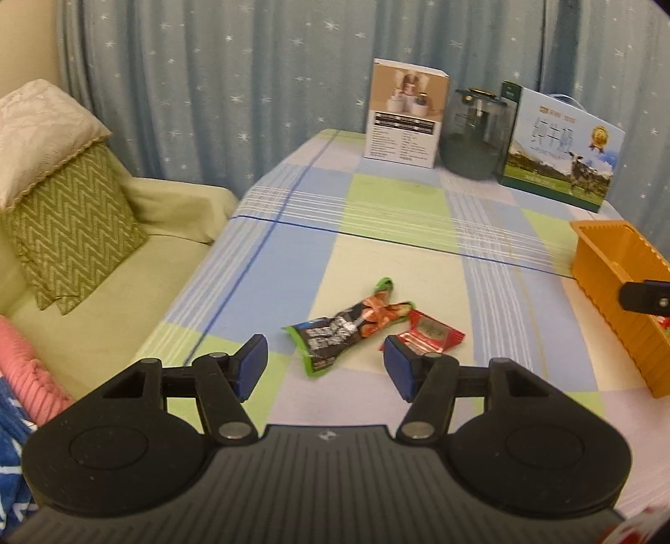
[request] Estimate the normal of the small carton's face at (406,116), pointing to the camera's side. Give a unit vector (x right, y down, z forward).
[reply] [-0.13, 0.62, -0.78]
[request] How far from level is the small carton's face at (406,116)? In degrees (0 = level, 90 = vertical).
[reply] 87 degrees
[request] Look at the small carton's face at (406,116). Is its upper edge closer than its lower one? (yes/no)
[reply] Yes
